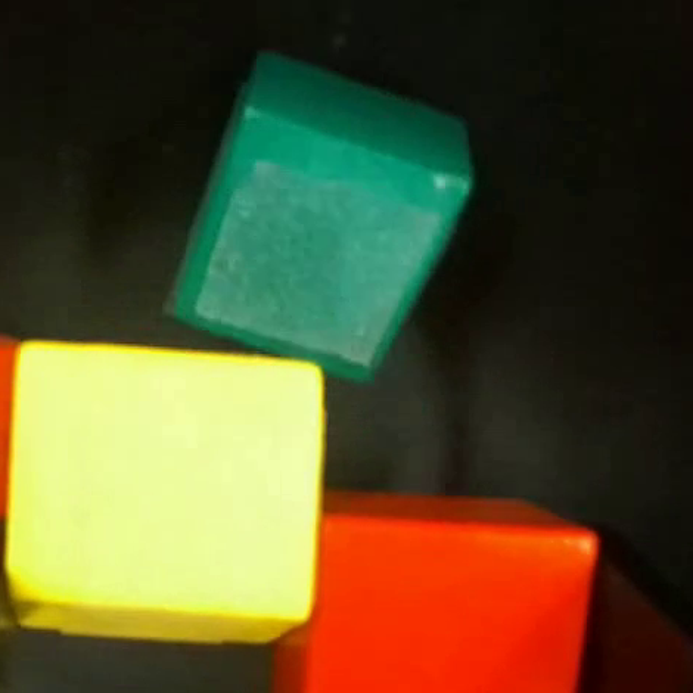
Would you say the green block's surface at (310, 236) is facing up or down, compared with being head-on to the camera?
Down
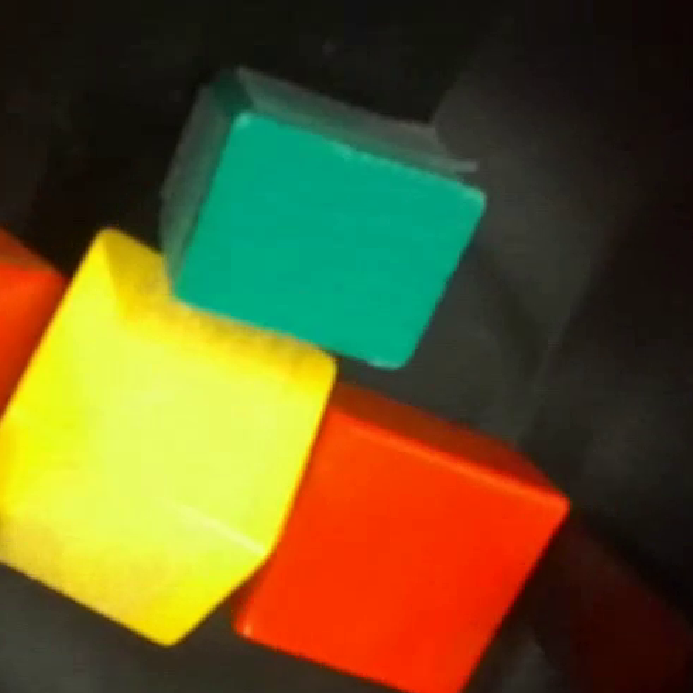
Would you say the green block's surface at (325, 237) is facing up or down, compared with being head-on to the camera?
Down
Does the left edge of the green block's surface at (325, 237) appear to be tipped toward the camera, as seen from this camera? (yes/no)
Yes
